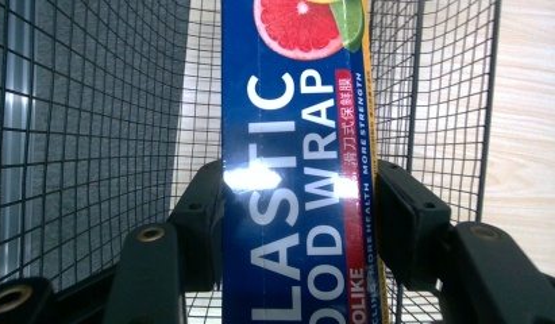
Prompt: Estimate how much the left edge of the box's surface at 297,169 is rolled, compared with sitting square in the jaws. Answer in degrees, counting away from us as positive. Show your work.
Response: Normal (right, down, forward): [-0.04, -0.11, -0.99]
Line between the fingertips: [1.00, 0.00, 0.03]
Result: 4

